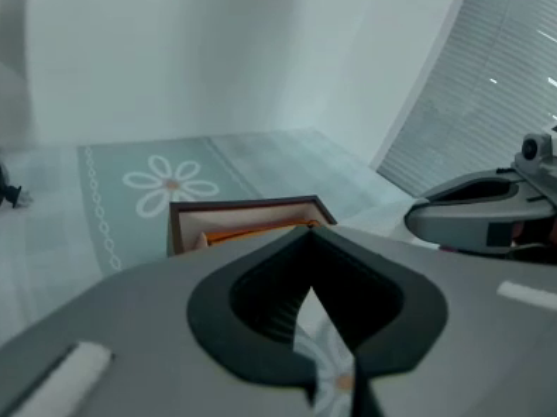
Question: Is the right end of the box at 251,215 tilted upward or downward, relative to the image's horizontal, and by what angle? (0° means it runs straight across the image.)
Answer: 7° upward

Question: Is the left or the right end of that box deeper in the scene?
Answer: the right end

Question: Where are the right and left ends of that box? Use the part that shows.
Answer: 331,203 and 164,222

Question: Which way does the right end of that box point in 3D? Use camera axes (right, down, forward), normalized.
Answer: x=0.85, y=-0.11, z=0.51

